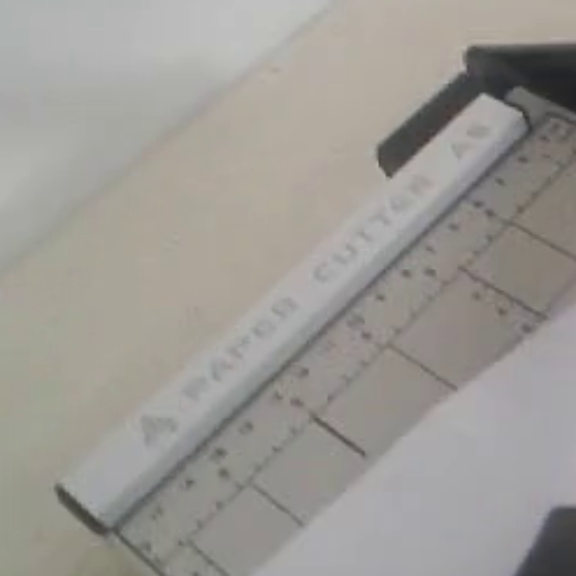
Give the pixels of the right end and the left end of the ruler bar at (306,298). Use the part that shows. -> (514,105) and (76,511)
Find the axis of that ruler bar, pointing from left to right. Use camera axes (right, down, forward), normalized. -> x=0.71, y=-0.68, z=0.16
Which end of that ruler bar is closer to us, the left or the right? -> left
